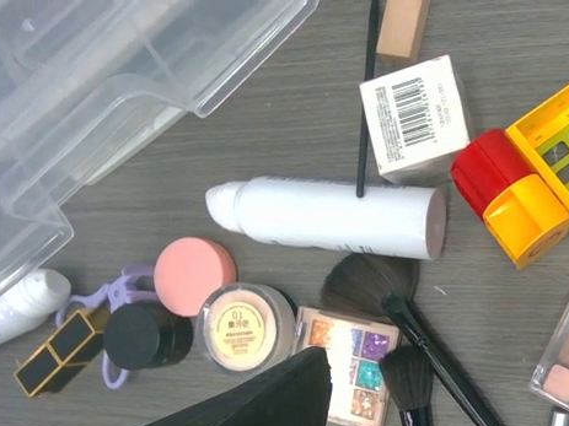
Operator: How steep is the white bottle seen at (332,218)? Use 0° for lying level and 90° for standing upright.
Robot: 1 degree.
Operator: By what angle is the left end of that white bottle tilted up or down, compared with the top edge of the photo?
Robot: Up by 6 degrees.
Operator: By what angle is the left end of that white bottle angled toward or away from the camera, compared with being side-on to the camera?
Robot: Away by 29 degrees.
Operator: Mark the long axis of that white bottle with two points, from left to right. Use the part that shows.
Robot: (206,205) and (445,229)
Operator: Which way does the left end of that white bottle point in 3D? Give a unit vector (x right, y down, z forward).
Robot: (-0.84, -0.06, 0.54)
